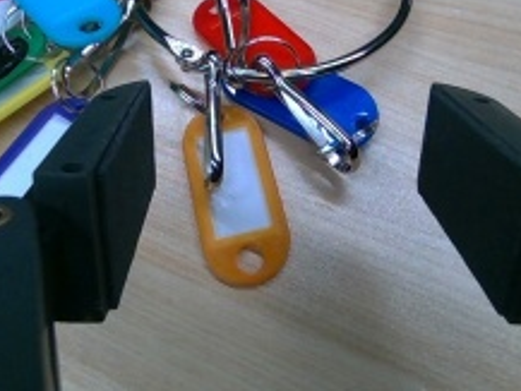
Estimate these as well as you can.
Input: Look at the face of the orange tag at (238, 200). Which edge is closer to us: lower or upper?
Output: lower
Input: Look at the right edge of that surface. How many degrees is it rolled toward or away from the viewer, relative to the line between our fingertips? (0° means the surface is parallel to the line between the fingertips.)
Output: toward by 1°
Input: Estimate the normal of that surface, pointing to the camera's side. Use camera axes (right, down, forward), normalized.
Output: [0.02, -0.32, -0.95]
